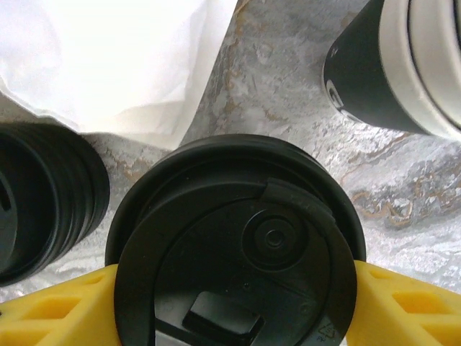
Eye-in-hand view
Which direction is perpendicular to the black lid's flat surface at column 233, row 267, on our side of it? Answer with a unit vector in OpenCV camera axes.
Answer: [0.01, 0.18, -0.98]
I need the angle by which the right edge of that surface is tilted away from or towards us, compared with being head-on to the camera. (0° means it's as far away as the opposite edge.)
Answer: 2° away from us
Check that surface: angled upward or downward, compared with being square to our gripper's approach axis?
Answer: upward
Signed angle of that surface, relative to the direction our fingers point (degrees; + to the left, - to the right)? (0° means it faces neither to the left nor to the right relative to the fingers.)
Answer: -1
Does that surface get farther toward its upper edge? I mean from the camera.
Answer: no
